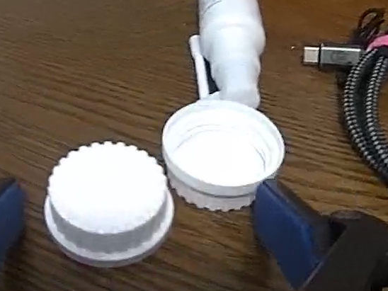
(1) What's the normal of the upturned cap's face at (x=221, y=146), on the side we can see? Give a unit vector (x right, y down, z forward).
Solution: (0.06, -0.61, -0.79)
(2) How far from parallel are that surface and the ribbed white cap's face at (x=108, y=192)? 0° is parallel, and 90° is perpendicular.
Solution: 6°
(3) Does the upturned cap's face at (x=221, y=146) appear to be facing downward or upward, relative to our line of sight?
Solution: Up
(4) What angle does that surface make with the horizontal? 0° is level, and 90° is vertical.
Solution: 8°
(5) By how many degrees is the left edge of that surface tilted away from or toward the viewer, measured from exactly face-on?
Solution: 7° toward
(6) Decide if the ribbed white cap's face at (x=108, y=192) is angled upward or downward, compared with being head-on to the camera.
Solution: Up
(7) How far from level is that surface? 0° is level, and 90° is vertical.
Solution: 2°
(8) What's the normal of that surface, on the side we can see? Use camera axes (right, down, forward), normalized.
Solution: (0.10, -0.68, -0.72)
